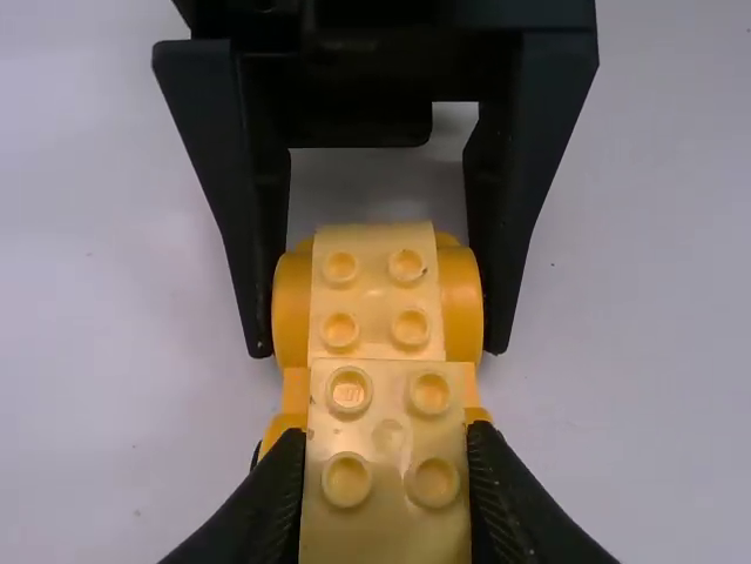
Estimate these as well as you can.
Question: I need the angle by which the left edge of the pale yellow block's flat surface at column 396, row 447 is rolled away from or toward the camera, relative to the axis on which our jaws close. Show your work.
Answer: Normal (right, down, forward): [-0.03, -0.43, -0.90]
Line between the fingertips: [1.00, -0.01, -0.03]
Result: 0 degrees

